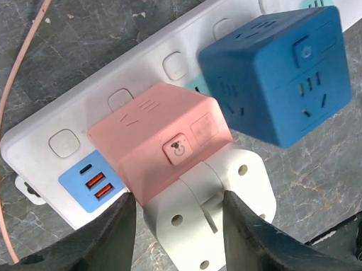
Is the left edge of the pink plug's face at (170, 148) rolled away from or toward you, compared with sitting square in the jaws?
toward

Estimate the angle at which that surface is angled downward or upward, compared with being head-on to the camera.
13° down

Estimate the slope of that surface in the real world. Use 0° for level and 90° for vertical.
8°

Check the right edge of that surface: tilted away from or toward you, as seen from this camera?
away

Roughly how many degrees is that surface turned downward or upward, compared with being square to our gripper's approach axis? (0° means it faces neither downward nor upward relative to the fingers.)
36° up

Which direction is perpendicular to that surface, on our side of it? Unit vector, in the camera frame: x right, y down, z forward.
[0.40, 0.17, -0.90]

